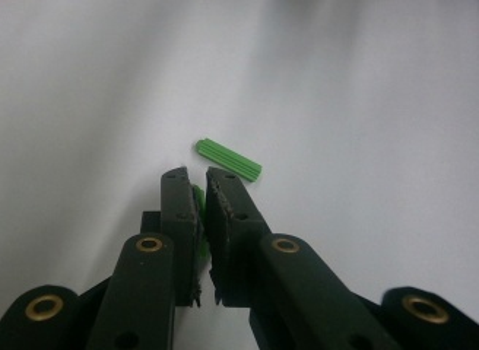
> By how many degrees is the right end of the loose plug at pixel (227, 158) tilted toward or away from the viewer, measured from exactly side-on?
3° away
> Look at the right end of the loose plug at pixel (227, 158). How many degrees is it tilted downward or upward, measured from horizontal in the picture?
28° down
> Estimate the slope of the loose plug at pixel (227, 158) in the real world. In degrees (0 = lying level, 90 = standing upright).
0°
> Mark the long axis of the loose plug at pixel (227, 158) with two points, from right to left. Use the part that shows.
(260, 175) and (196, 142)
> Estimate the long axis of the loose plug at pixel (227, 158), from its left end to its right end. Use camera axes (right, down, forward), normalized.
x=0.88, y=0.47, z=0.11
